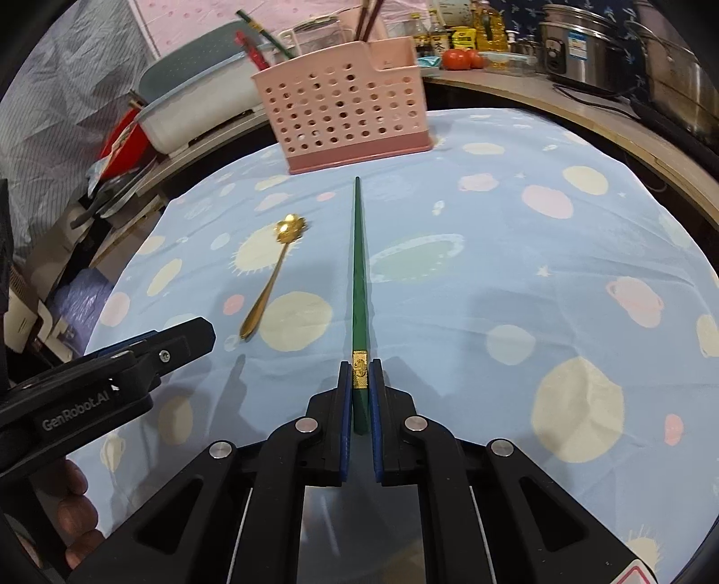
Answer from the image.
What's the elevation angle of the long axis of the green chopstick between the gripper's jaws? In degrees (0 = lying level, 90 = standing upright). 3 degrees
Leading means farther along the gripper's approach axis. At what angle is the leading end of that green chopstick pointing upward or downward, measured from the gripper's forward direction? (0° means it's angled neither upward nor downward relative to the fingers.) 33 degrees up
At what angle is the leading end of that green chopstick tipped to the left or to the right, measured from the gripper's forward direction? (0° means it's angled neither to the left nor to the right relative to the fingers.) 1 degree left
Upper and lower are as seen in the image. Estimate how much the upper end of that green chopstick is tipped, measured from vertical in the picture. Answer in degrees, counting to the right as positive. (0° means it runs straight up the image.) -1
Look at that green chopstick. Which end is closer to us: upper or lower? lower
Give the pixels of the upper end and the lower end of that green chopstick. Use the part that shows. (x=358, y=177) and (x=361, y=434)
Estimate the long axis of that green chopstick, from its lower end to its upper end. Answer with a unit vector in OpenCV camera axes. (-0.01, -0.72, 0.70)
